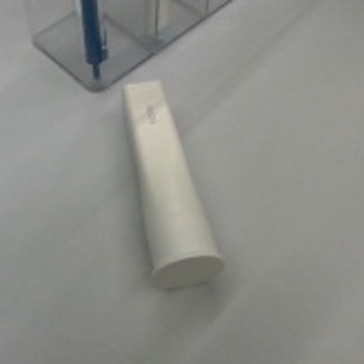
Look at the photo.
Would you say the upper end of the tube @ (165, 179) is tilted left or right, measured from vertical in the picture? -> left
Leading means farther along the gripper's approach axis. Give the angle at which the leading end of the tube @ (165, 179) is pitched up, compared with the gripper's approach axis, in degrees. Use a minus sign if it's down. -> 29
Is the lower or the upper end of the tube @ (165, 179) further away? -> the upper end
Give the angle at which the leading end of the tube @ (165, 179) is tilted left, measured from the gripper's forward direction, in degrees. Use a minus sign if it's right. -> 10
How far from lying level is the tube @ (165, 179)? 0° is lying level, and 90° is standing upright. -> 3 degrees
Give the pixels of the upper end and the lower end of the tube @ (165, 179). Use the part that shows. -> (141, 81) and (192, 285)
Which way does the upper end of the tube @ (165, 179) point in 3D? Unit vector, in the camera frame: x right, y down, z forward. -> (-0.22, -0.82, 0.53)
